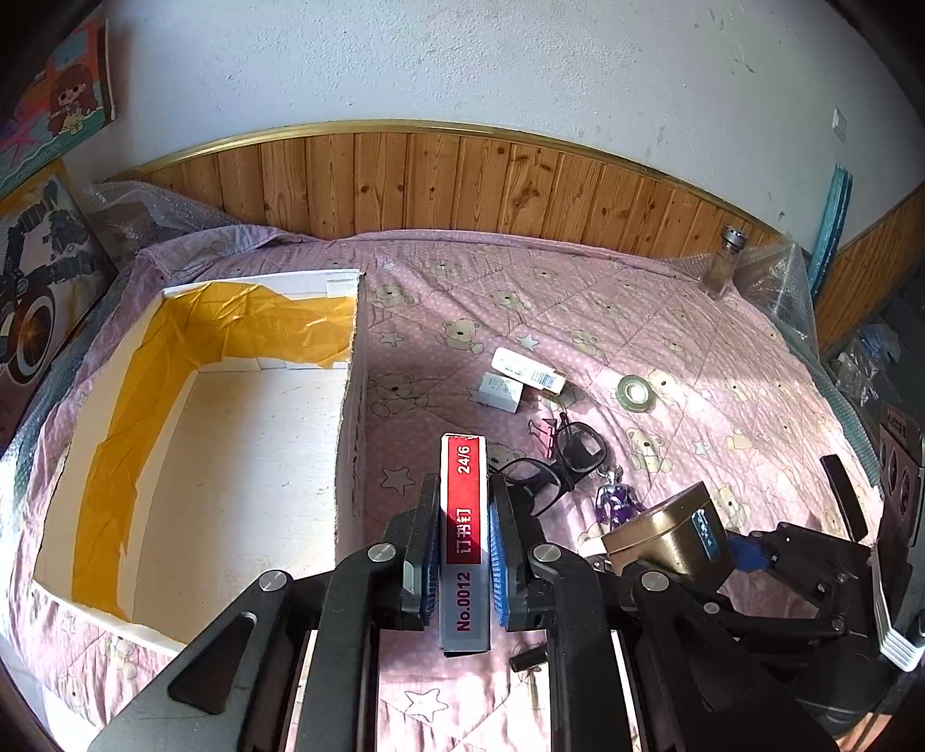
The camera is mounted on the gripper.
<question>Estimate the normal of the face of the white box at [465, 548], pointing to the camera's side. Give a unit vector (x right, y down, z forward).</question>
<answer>[0.00, -0.40, -0.92]</answer>
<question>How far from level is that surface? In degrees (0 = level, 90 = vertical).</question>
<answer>23°</answer>
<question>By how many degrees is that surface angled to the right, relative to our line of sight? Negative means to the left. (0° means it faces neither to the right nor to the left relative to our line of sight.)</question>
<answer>0</answer>
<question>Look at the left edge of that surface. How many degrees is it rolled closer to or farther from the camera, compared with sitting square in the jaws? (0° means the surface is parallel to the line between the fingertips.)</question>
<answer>1° farther</answer>
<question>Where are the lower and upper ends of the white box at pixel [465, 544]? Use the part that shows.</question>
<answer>[463, 652] and [466, 434]</answer>
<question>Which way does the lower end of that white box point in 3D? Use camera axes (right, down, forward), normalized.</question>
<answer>[-0.01, 0.91, -0.42]</answer>
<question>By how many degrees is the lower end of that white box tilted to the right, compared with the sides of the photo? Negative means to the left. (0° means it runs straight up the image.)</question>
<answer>-1</answer>
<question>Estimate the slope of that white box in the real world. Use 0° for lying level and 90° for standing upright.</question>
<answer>20°</answer>
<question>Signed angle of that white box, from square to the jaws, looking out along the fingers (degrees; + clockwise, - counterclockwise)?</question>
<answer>1</answer>
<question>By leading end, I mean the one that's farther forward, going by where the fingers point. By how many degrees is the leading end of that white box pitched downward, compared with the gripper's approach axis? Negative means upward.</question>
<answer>-52</answer>
